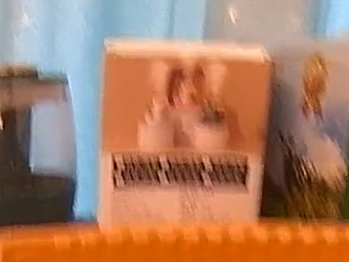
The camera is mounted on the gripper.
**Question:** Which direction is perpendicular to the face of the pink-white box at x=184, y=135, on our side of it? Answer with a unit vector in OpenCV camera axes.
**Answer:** (0.05, 0.08, -1.00)

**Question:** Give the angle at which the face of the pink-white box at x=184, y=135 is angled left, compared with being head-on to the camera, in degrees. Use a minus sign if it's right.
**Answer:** -4

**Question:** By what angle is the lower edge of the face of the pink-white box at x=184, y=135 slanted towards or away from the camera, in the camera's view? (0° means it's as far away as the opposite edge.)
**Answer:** 5° away from the camera.

